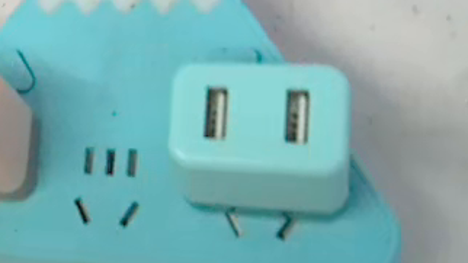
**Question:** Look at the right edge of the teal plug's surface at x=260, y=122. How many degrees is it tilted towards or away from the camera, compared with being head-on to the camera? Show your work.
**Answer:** Normal (right, down, forward): [-0.06, -0.32, -0.95]
Result: Towards the camera by 2 deg

